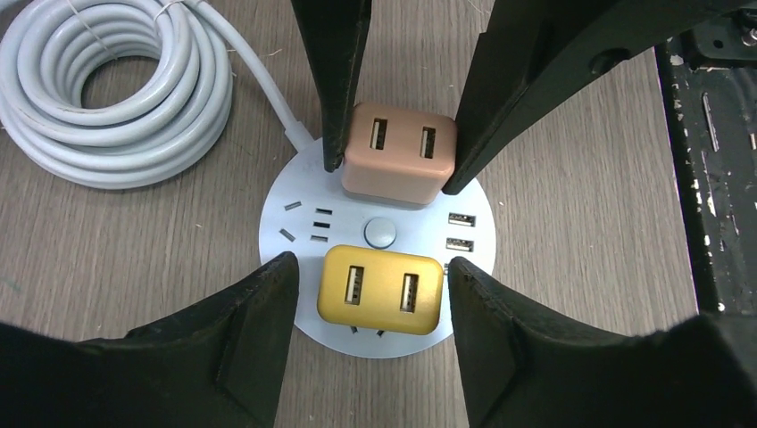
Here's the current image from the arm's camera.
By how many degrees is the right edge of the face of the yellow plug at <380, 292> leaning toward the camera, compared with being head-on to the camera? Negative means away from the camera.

-3

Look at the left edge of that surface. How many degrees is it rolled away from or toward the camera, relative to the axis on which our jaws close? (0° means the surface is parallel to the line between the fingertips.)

3 degrees toward the camera

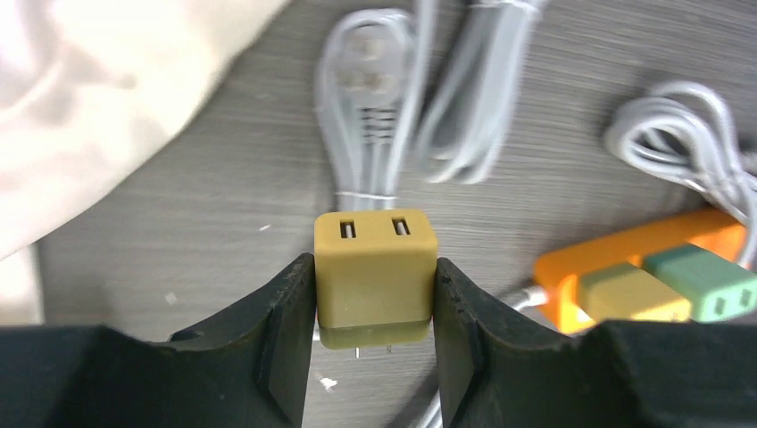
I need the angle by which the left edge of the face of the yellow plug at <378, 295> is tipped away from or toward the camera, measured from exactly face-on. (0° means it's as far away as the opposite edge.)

6 degrees toward the camera

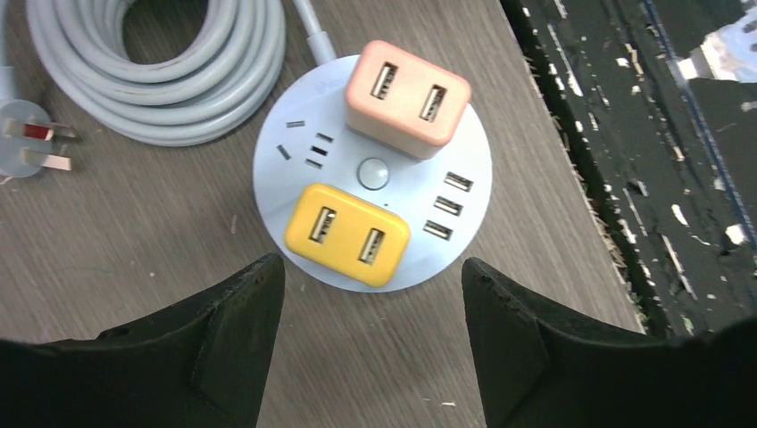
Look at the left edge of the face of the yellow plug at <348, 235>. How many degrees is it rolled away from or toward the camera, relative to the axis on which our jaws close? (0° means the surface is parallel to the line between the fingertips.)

2 degrees toward the camera

